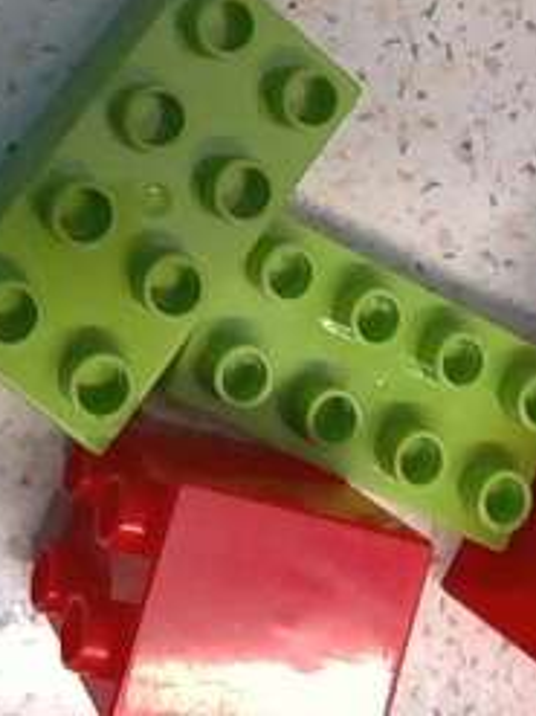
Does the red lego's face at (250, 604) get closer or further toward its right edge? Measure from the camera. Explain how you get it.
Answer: Normal (right, down, forward): [0.39, 0.26, -0.88]
Result: further
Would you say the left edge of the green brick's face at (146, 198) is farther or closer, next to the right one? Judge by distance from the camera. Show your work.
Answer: Normal (right, down, forward): [0.41, 0.21, -0.89]
Result: closer
